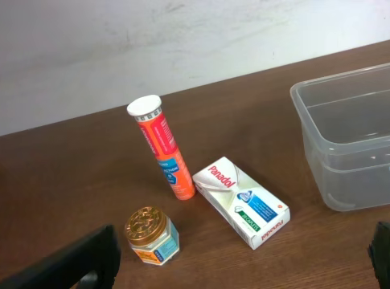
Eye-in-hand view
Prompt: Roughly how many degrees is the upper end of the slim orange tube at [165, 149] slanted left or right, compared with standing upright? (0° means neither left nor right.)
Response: left by 2 degrees

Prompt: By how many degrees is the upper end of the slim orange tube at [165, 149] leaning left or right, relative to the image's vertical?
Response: left by 28 degrees

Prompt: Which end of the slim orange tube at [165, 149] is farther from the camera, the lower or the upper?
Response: lower

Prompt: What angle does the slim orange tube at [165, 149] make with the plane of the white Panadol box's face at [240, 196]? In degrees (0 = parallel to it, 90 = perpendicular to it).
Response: 88 degrees

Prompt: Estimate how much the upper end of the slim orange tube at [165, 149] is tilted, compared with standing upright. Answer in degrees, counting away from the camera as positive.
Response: -3

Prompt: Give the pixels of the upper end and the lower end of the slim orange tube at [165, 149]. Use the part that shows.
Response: [138, 98] and [190, 197]

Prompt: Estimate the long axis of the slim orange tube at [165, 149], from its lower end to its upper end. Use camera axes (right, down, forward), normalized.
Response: x=-0.30, y=-0.74, z=-0.60

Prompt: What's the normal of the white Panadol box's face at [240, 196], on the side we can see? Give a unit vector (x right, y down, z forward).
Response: x=-0.29, y=-0.76, z=-0.59

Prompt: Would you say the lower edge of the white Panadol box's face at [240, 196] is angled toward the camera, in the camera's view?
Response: yes

